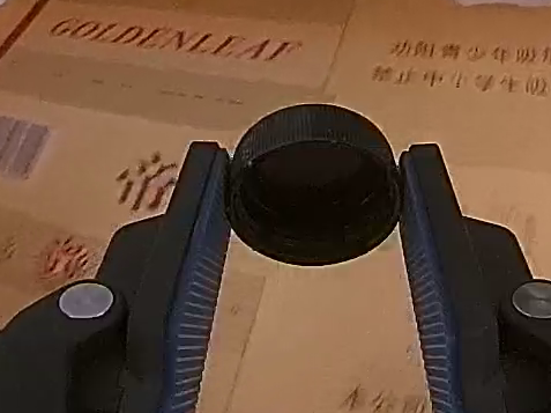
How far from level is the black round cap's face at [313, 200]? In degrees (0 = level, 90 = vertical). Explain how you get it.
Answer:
Normal (right, down, forward): x=-0.06, y=0.68, z=-0.73
Up: x=-0.20, y=-0.48, z=-0.86
Result: 72°
